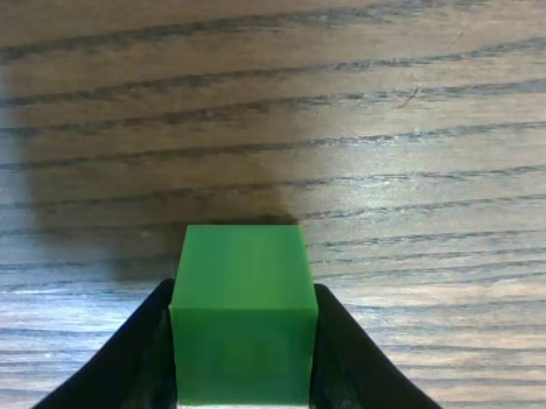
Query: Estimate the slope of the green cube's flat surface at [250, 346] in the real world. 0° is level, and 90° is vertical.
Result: 9 deg
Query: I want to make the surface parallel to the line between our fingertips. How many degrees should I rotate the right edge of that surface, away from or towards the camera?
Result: Turn it towards the camera by 3 deg
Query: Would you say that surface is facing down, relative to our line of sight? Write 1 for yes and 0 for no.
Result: 1
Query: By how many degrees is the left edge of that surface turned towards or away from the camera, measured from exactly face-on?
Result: Towards by 4 deg
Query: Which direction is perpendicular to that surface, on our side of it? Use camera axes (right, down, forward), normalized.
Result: x=0.10, y=0.36, z=-0.93
